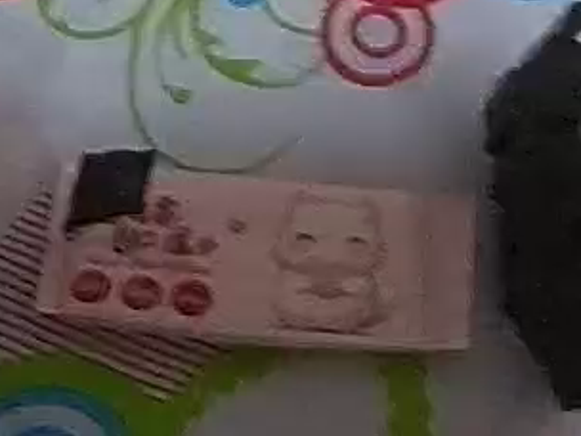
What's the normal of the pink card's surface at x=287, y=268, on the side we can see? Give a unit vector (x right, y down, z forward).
x=0.11, y=-0.32, z=-0.94
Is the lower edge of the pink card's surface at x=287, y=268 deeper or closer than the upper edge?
closer
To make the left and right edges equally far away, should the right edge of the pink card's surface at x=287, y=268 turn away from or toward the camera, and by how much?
turn it toward the camera by 7 deg
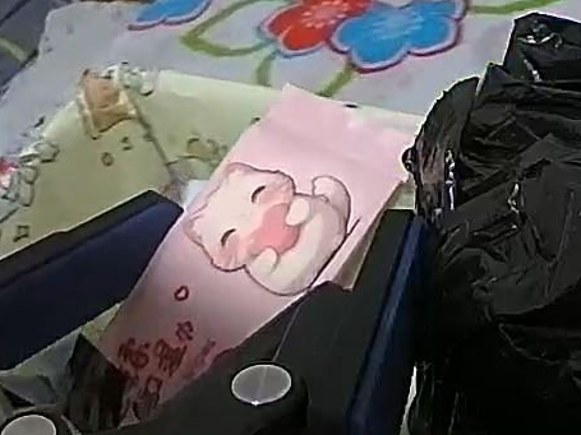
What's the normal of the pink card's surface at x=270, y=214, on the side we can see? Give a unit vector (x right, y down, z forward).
x=-0.34, y=-0.48, z=-0.81
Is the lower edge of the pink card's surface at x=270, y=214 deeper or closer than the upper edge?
closer
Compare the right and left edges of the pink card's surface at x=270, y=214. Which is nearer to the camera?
right
